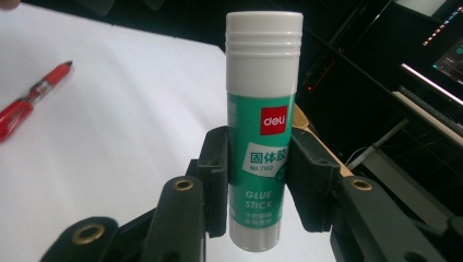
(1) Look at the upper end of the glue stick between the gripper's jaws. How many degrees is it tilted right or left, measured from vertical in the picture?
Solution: right by 2°
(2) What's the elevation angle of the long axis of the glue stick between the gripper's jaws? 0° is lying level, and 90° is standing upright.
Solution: 57°
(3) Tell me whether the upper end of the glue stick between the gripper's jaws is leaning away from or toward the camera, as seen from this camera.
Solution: toward
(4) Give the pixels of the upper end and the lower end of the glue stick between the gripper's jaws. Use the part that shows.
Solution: x=262, y=12 and x=254, y=251
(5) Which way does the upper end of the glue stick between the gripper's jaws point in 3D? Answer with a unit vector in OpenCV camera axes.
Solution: x=-0.01, y=-0.93, z=-0.37
